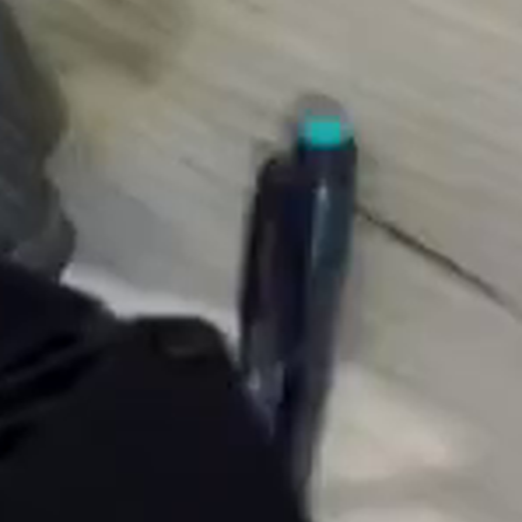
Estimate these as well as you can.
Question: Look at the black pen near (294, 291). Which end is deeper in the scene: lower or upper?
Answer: The lower end.

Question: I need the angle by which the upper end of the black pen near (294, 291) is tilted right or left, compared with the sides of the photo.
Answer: 4° right.

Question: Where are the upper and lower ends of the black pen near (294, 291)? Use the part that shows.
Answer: (309, 101) and (279, 485)

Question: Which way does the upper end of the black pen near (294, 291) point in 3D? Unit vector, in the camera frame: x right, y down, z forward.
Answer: [0.06, -0.84, -0.53]

